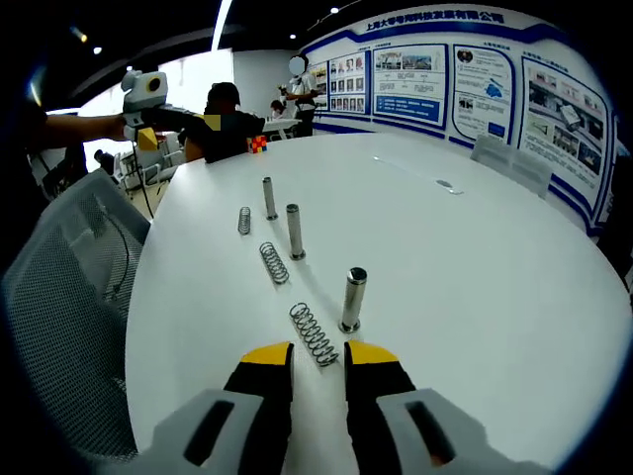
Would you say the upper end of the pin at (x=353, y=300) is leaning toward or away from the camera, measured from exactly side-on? toward
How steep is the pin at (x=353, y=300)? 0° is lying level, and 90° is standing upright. 89 degrees
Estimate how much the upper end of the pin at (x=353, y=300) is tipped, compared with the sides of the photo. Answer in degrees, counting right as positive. 8
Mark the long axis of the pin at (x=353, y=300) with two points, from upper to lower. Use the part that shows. (x=358, y=267) and (x=348, y=333)
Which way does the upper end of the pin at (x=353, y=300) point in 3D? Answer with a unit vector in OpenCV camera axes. [-0.04, -0.81, -0.59]
